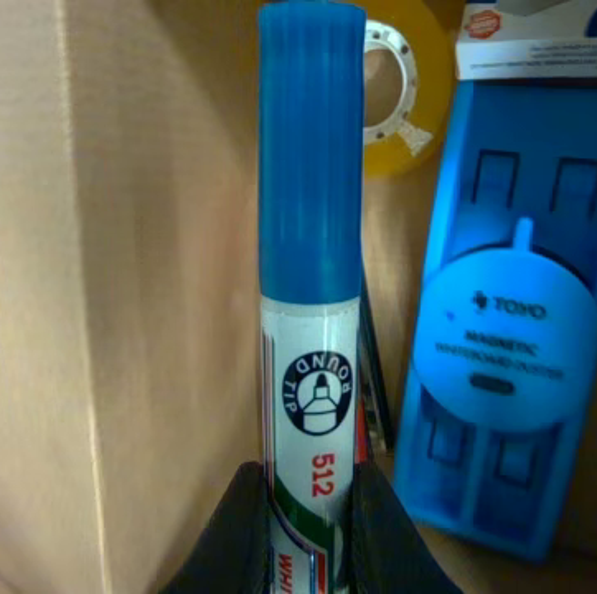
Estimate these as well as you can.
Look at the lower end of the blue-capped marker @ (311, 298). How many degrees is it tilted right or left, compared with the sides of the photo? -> Left by 1°.
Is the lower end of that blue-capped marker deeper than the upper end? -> Yep.
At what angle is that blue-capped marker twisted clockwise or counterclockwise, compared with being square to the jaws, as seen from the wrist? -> 0°.
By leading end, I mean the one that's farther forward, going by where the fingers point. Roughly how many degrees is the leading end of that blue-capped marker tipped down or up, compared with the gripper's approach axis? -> Up by 75°.
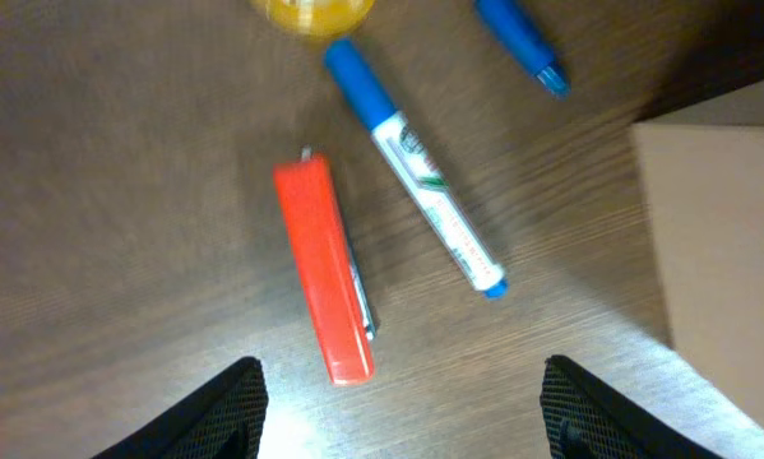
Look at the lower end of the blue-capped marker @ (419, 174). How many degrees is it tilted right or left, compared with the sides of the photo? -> Right by 33°.
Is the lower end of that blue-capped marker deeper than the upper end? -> Yep.
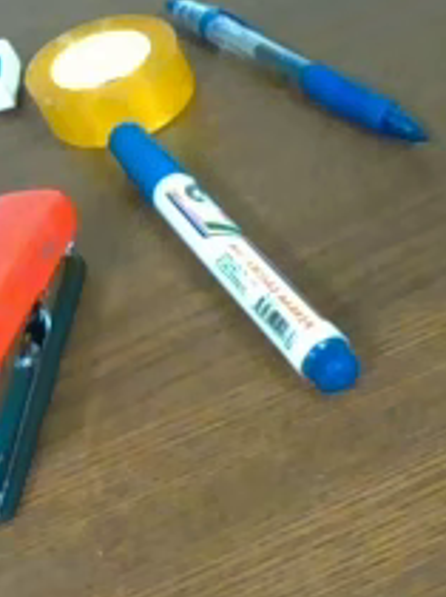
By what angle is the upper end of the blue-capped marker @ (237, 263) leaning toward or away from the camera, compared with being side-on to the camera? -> Away from the camera by 48°.
